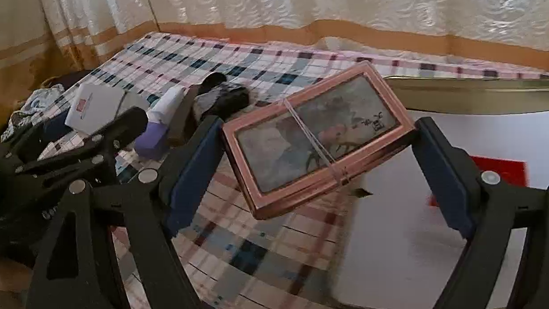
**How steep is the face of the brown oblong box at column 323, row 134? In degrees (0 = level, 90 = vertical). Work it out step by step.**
Normal (right, down, forward): [-0.15, -0.26, -0.95]
Up: [-0.23, -0.63, -0.75]
Result: 25°.

